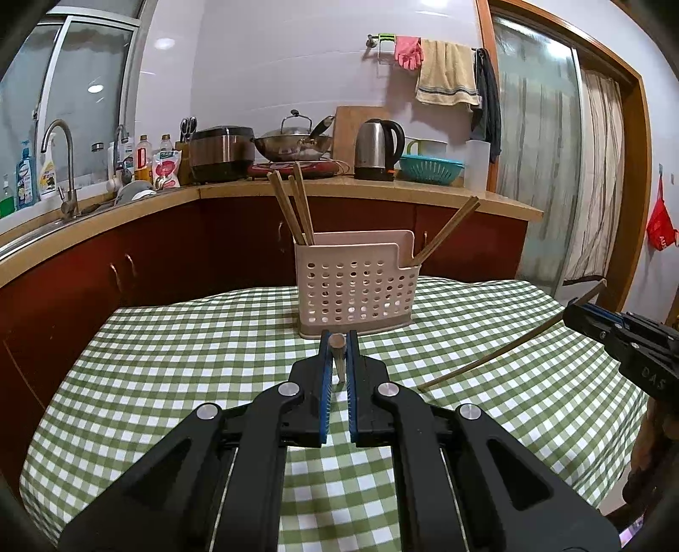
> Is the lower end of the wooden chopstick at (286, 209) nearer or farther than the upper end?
Farther
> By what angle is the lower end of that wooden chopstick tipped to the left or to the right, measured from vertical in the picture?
Right by 22 degrees
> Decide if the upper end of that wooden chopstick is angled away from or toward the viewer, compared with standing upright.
Toward
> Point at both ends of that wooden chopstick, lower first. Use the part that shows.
(302, 246) and (271, 171)
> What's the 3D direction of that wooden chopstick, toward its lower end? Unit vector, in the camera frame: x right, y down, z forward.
(0.24, 0.70, 0.67)
